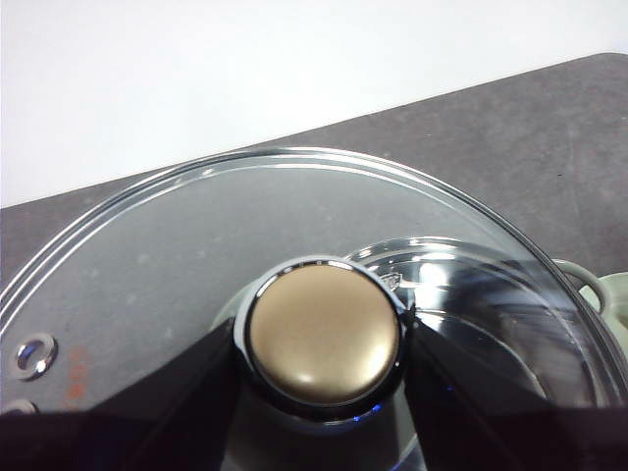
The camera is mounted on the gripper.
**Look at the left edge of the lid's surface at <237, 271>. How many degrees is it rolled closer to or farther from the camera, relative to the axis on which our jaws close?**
2 deg closer.

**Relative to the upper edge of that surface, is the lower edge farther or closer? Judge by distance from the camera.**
Closer.

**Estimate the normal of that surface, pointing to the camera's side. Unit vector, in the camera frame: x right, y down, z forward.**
[0.01, -0.56, -0.83]

